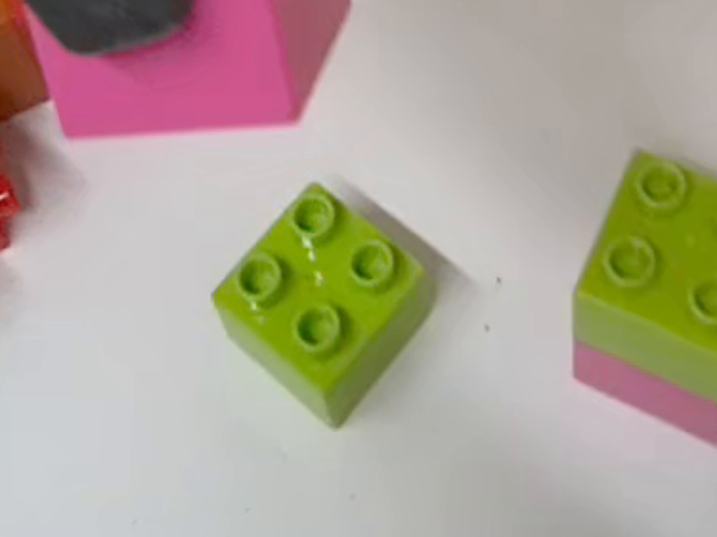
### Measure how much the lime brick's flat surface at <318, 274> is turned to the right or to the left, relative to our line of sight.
9° left

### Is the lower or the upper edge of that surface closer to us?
Lower

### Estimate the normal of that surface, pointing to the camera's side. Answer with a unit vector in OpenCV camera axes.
x=-0.11, y=-0.37, z=-0.92

